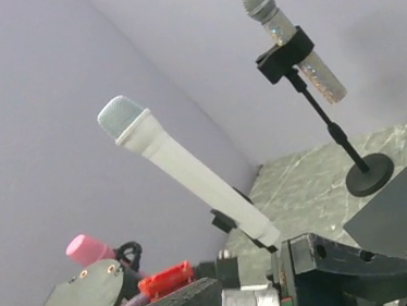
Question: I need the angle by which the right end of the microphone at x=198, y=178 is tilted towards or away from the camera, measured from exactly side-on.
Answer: 9 deg away

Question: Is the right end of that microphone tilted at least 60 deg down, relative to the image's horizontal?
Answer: no

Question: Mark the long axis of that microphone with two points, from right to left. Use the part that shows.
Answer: x=278, y=241 and x=106, y=105

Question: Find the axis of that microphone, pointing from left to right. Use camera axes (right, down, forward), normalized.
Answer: [0.76, 0.64, 0.13]

